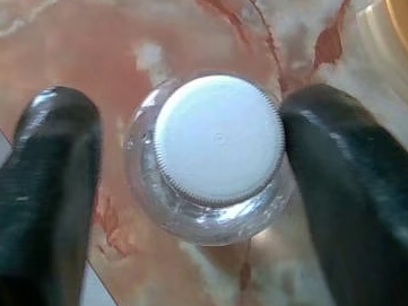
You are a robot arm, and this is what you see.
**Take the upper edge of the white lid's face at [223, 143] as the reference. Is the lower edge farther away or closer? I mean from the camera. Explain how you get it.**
Normal (right, down, forward): (0.00, -0.17, -0.99)
Result: closer

